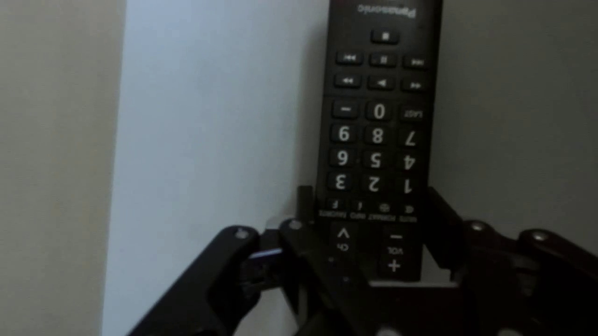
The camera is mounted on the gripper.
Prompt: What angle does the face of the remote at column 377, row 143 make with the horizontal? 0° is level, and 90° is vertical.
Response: 5 degrees

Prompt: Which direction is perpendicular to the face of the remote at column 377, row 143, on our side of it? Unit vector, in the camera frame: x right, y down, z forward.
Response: (-0.02, -0.04, -1.00)

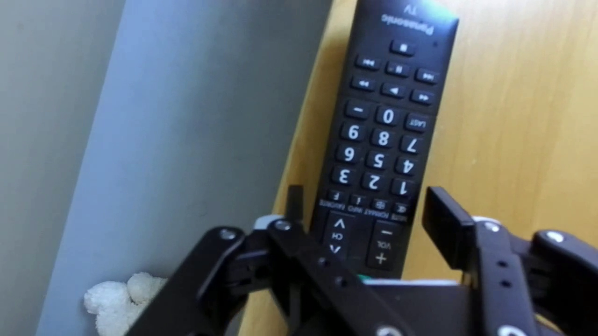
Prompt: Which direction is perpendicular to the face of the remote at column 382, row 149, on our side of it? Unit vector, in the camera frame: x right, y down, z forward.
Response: (0.06, 0.04, -1.00)

